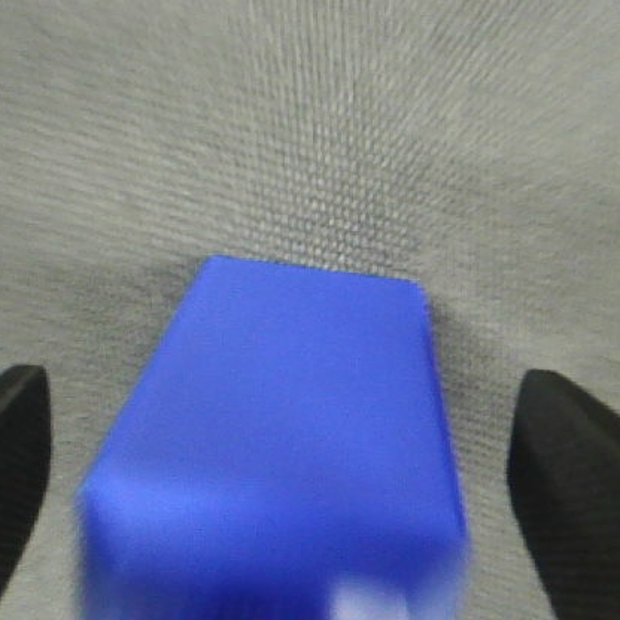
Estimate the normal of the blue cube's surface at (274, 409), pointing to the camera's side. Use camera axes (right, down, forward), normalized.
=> (0.09, -0.88, -0.46)
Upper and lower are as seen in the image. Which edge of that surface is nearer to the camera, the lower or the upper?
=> Lower
